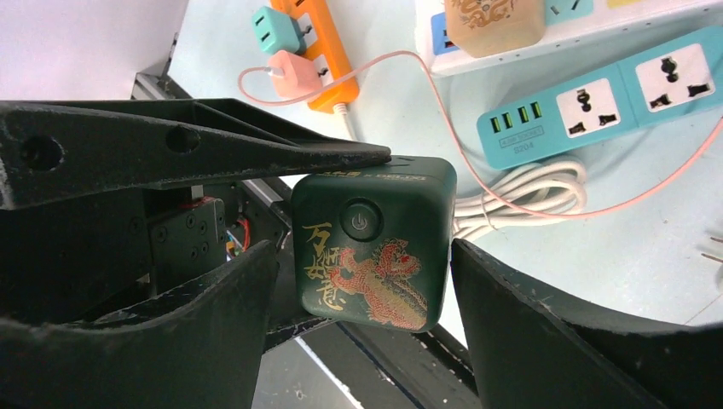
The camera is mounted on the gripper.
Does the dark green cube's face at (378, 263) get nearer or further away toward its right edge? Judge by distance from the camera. Nearer.
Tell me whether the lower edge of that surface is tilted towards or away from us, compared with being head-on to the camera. Away.
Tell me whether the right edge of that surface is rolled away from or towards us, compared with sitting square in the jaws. Towards.
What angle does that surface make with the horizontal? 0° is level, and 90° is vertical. 18 deg.
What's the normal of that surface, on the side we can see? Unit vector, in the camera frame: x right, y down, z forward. x=-0.29, y=0.26, z=-0.92
